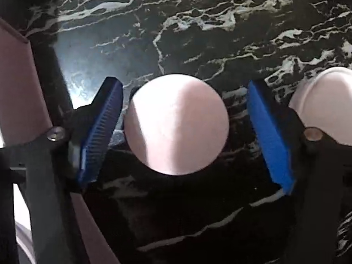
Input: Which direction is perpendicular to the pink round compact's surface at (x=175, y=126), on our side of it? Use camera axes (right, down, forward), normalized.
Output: [0.04, 0.06, -1.00]
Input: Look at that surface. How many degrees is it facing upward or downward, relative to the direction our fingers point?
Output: 38 degrees up
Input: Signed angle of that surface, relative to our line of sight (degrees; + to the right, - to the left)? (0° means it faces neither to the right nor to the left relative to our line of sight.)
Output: 2
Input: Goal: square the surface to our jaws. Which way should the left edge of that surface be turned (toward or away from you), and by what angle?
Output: turn it 4 degrees away from me
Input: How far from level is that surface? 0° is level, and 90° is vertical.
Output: 1 degree
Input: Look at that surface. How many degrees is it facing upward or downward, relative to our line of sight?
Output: 2 degrees down
